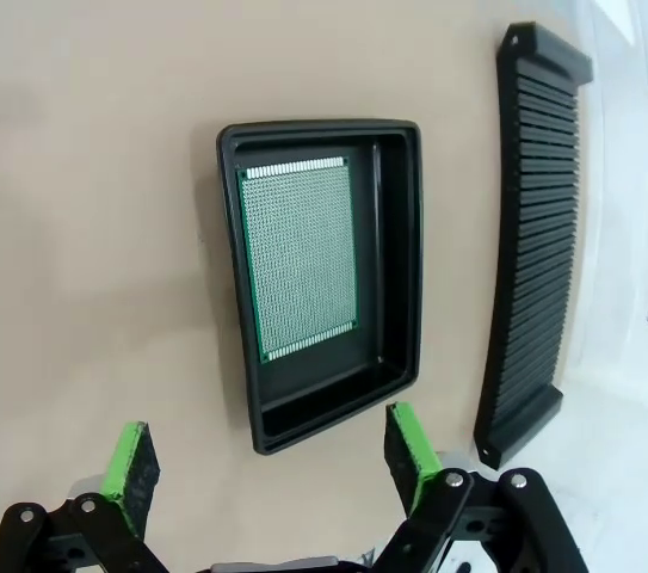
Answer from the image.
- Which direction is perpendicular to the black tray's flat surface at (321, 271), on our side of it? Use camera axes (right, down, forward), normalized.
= [0.60, 0.23, -0.76]
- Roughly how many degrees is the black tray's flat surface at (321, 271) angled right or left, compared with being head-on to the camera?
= right by 38°
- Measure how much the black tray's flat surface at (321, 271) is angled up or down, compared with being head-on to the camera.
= down by 15°
